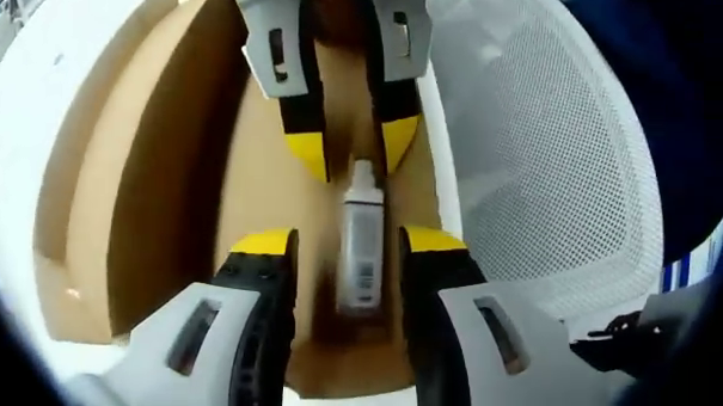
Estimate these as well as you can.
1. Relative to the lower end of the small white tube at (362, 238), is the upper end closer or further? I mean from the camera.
further
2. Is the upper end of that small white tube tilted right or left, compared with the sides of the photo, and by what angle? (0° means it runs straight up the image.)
3° right
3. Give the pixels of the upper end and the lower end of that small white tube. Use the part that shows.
(365, 159) and (358, 316)
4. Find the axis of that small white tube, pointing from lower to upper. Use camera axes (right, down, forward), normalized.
(0.04, -0.95, 0.31)
